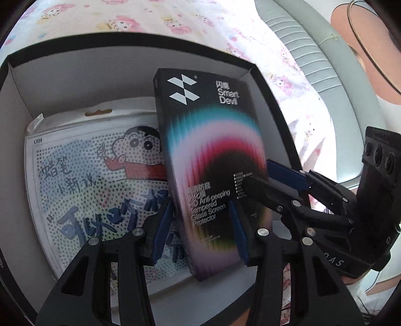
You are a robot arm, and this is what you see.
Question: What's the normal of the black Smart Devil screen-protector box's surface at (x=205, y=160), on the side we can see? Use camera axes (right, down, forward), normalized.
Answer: (0.43, -0.07, -0.90)

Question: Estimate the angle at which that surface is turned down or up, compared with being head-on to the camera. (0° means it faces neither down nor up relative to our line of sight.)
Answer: Up by 5 deg

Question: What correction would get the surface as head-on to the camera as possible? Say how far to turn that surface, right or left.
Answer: Turn it left by 27 deg

